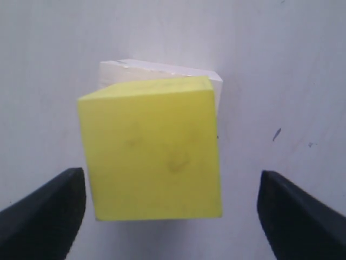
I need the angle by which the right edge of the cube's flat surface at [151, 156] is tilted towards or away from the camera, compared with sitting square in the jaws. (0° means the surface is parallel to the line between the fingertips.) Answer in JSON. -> {"direction": "towards", "degrees": 3}
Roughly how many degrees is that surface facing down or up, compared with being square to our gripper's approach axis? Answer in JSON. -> {"direction": "up", "degrees": 7}
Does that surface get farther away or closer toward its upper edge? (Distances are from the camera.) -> closer
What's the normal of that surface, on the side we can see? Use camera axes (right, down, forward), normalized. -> x=-0.04, y=0.27, z=-0.96
